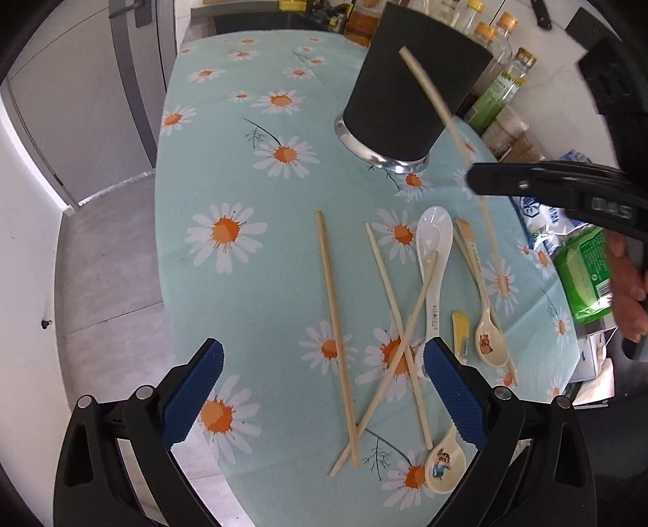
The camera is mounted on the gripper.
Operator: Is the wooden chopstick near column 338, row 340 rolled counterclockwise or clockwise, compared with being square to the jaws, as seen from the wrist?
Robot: counterclockwise
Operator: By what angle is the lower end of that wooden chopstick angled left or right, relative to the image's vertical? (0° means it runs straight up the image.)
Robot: 9° right
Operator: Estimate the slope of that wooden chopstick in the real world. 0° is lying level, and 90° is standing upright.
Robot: 1°
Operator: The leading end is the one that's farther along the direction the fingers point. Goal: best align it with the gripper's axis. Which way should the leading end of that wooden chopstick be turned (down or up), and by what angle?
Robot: turn it 56° down
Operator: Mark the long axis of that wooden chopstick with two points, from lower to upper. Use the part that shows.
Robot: column 357, row 467 and column 318, row 210
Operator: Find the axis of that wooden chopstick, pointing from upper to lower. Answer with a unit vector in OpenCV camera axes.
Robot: (0.14, 0.93, -0.35)
